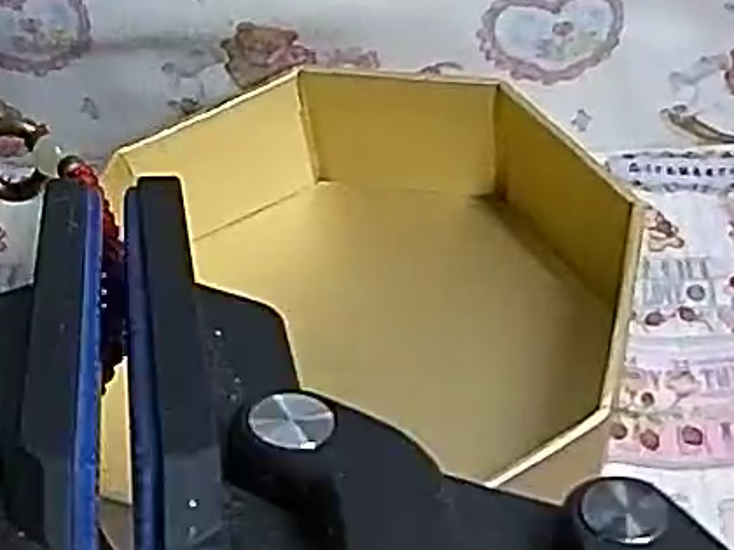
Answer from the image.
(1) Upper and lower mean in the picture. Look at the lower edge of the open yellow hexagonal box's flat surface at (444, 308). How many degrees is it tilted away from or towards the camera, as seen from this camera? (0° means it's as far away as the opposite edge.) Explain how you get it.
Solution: Normal (right, down, forward): x=-0.09, y=-0.61, z=-0.79
Result: 36° towards the camera
